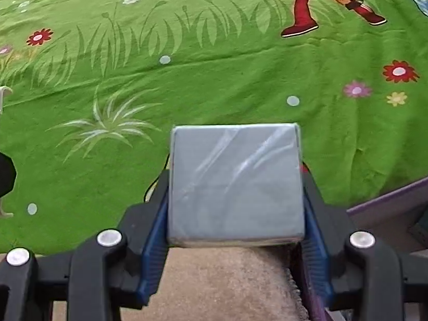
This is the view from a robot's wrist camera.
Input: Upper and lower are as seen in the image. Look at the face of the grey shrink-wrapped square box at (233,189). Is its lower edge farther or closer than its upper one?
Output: closer
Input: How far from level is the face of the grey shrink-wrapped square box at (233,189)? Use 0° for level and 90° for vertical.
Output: 10°
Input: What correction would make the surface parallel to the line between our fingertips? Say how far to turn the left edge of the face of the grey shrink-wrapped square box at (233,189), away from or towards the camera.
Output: turn it 2° towards the camera
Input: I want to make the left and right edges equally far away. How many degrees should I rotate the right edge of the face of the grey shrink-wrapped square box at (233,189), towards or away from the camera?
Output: turn it 2° away from the camera
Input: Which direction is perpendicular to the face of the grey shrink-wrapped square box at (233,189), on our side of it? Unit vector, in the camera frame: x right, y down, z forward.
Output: (-0.09, -0.30, -0.95)
